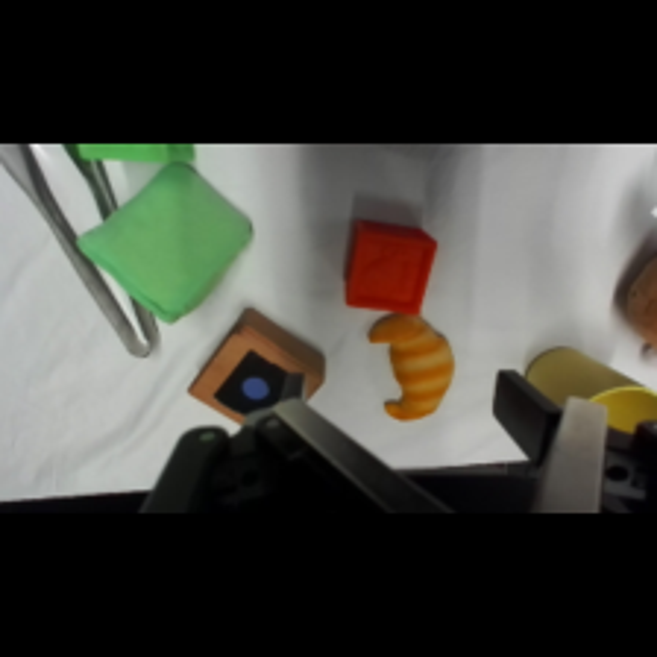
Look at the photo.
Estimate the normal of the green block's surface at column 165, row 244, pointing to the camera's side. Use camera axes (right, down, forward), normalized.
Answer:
x=0.36, y=-0.15, z=-0.92
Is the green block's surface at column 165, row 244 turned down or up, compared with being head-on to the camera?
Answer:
up
